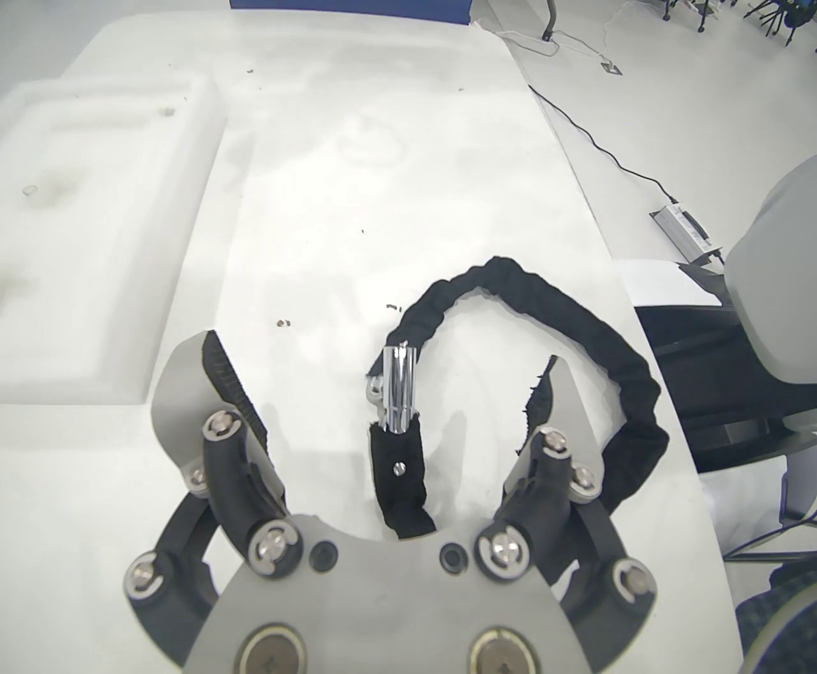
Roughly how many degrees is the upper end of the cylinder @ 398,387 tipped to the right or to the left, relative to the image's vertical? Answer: 1 degree to the right
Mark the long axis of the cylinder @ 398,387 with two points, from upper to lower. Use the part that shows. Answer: 399,342 and 397,433
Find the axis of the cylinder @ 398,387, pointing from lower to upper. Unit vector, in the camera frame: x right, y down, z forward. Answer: [0.02, -1.00, 0.07]
